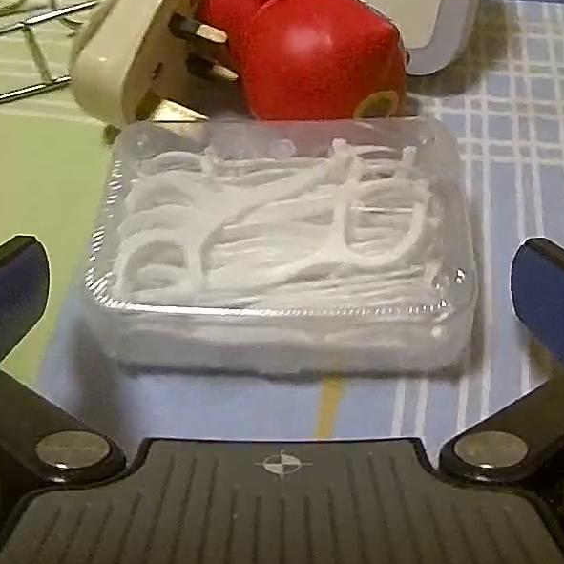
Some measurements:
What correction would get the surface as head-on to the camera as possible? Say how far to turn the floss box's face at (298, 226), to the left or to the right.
Turn it to the right by 4 deg.
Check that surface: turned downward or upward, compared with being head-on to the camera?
Upward.
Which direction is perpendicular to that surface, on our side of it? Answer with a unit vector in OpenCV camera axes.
(-0.07, -0.39, -0.92)
